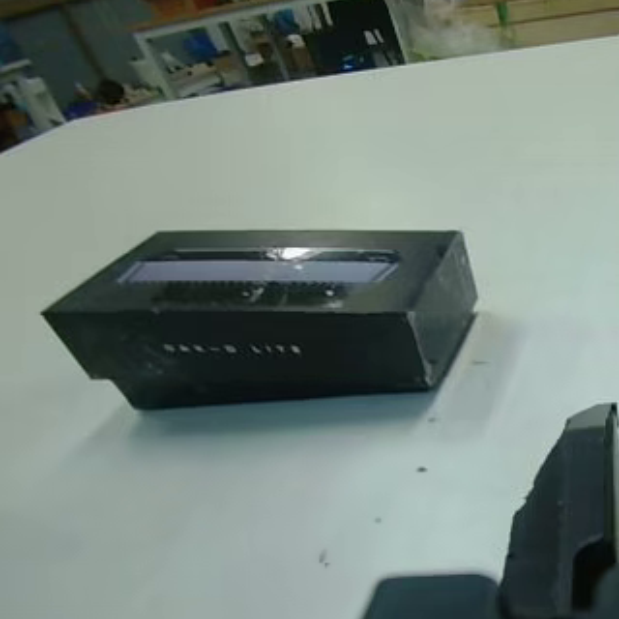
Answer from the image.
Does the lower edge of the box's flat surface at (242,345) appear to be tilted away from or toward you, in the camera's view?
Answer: Away from me.
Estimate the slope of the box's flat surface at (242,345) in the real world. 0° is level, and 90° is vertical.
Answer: 82 deg.
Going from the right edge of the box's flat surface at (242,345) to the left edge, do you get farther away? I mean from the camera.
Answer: Yes.
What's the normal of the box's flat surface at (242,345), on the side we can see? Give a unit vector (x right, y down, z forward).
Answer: x=-0.47, y=0.45, z=-0.76
